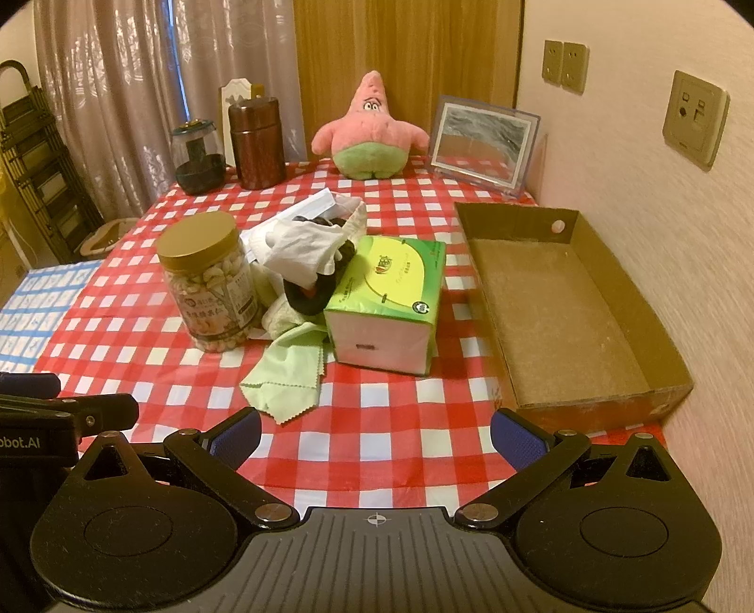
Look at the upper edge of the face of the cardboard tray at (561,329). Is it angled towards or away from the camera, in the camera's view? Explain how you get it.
Normal (right, down, forward): (-0.04, -0.72, -0.69)
Result: away
